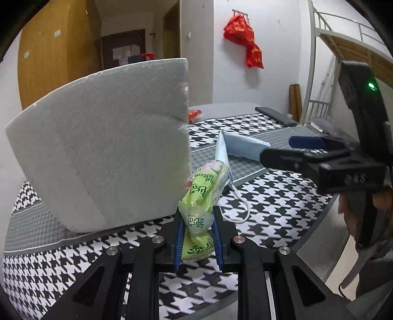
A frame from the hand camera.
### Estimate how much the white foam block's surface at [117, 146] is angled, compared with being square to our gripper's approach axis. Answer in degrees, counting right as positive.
22

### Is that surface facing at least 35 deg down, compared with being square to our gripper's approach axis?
no

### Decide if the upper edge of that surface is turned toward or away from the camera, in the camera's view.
toward the camera

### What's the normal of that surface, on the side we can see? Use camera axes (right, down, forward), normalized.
[0.35, 0.54, -0.77]

